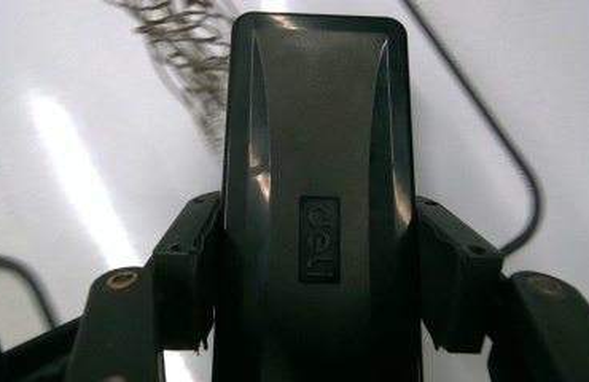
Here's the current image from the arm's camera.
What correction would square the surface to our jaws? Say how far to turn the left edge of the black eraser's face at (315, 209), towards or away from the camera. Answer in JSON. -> {"turn": "none", "degrees": 0}
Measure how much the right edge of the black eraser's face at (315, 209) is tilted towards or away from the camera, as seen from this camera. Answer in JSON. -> {"direction": "away", "degrees": 7}
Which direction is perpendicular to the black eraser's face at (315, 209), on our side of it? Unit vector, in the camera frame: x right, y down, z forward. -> x=0.06, y=-0.18, z=-0.98
